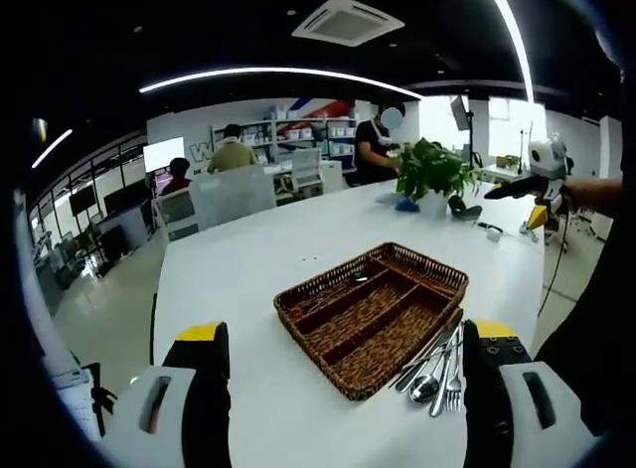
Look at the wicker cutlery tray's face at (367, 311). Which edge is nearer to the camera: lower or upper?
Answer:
lower
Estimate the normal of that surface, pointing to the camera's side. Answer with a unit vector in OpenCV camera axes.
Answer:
[-0.10, -0.90, -0.43]
